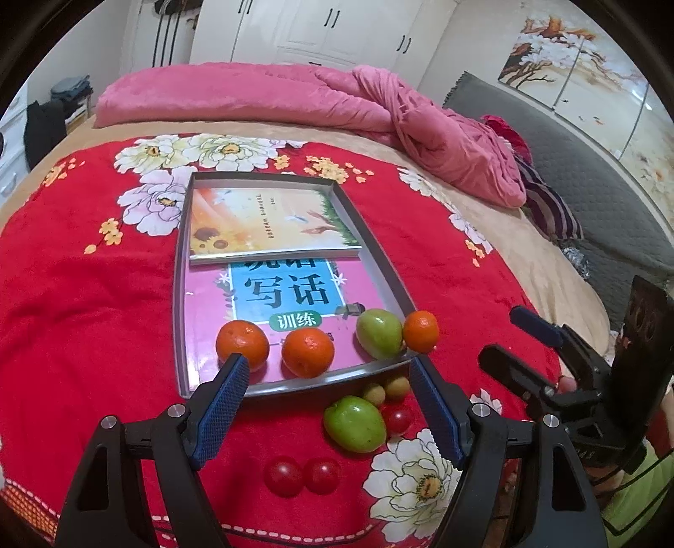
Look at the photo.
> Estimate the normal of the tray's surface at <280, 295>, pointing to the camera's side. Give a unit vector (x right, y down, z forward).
(0.34, -0.62, -0.71)
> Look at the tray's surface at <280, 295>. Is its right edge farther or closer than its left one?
farther
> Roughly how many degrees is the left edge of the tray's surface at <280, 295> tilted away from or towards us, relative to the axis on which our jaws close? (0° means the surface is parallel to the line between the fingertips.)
18 degrees towards us
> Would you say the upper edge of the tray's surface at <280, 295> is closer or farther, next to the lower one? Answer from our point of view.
farther
